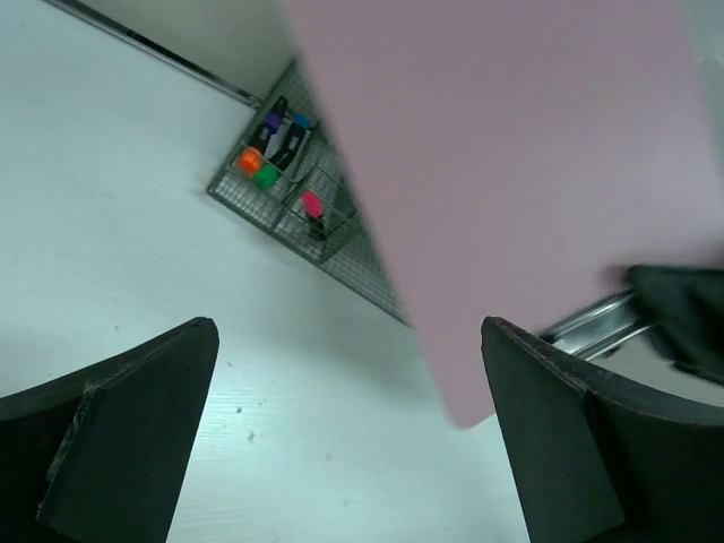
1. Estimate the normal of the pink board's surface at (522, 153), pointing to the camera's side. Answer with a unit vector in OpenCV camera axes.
(0.18, 0.03, -0.98)
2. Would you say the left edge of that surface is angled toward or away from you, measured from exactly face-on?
Toward
